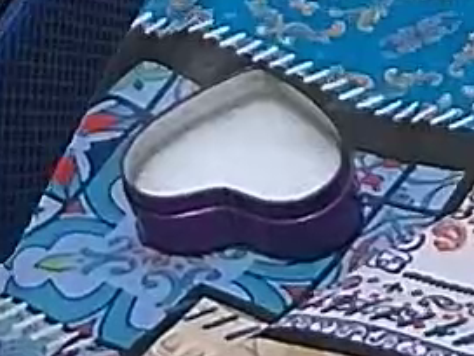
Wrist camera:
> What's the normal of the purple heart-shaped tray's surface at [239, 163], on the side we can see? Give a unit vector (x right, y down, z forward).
[-0.26, -0.71, -0.65]
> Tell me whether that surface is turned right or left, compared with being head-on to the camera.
Left.
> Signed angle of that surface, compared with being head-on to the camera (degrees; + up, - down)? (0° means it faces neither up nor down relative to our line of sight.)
48
